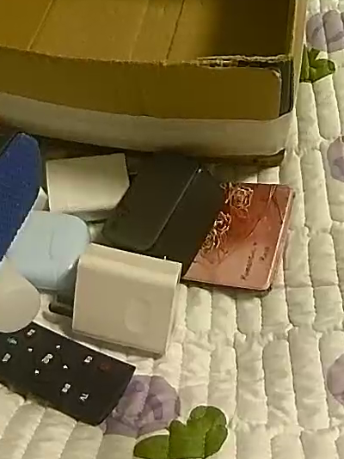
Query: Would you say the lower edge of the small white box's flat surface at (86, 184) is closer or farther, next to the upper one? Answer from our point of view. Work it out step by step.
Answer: Normal (right, down, forward): (-0.01, -0.39, -0.92)
Result: closer
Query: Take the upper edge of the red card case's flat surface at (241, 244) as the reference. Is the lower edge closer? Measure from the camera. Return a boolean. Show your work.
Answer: Normal (right, down, forward): (-0.30, -0.45, -0.84)
Result: true
